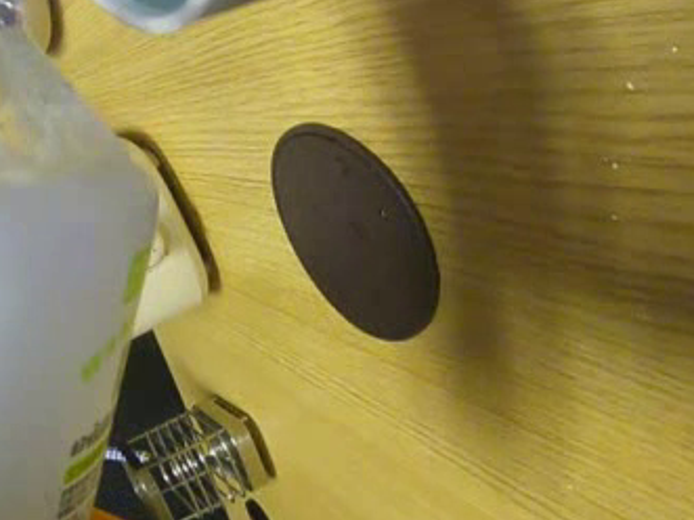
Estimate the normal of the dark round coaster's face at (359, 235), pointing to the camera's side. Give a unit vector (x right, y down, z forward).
(-0.65, 0.49, -0.58)
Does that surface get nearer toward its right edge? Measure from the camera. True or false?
true
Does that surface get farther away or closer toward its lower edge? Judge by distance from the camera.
farther away
